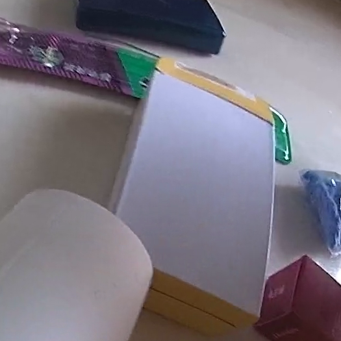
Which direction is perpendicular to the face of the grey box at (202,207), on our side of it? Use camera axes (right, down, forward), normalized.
[0.35, -0.55, -0.76]
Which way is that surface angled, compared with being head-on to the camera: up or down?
up
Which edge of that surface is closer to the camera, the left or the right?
left
